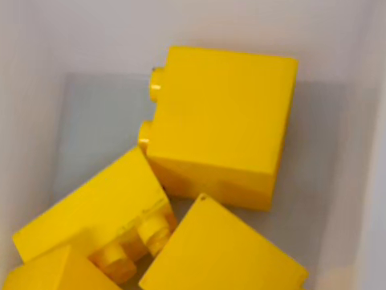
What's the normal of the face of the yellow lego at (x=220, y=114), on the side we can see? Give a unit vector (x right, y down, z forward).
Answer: (-0.11, -0.41, -0.91)
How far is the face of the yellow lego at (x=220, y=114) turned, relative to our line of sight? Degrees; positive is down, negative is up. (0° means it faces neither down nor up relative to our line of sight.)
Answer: -27
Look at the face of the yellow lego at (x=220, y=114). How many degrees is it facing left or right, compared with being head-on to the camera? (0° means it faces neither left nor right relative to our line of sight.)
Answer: left by 4 deg
